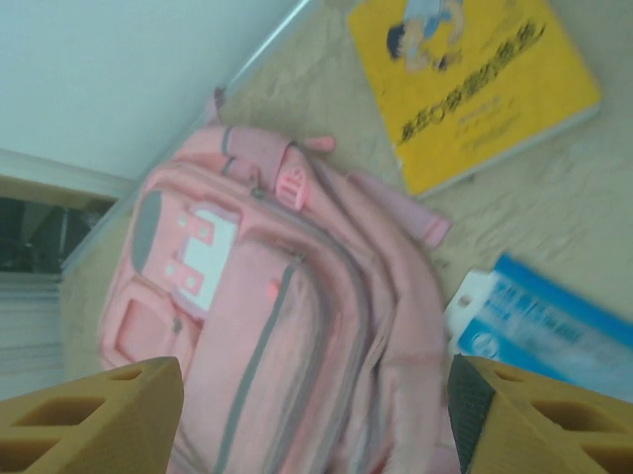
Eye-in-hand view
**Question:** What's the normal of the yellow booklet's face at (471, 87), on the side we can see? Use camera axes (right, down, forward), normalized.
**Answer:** [-0.65, -0.10, -0.76]

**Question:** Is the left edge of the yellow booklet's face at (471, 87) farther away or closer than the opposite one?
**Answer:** farther away

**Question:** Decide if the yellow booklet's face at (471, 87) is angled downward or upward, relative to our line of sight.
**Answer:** up

